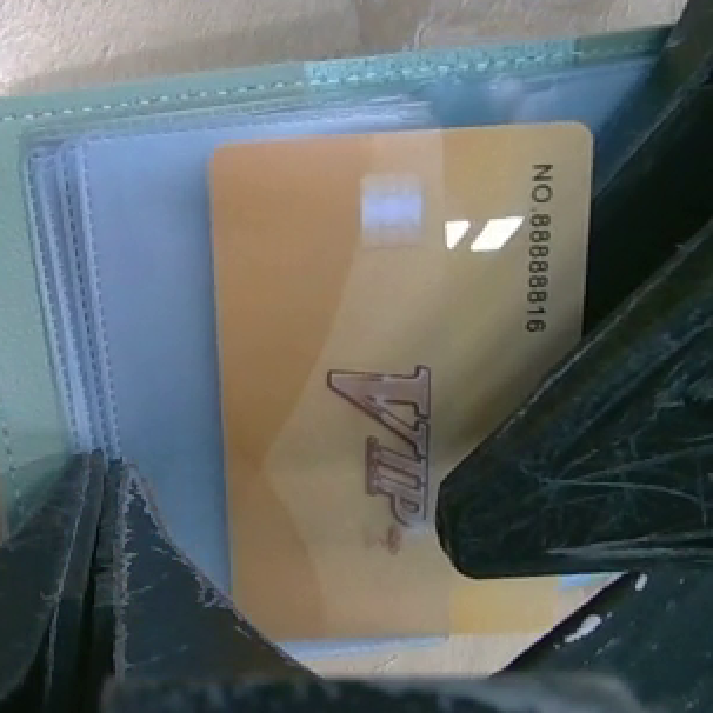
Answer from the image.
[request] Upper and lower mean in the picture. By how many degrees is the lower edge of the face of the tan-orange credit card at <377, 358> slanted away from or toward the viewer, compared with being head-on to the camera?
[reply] 21 deg away from the viewer
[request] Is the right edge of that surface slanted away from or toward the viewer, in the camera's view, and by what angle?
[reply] 6 deg away from the viewer
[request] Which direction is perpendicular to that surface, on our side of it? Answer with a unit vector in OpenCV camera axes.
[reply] [0.08, 0.36, -0.93]
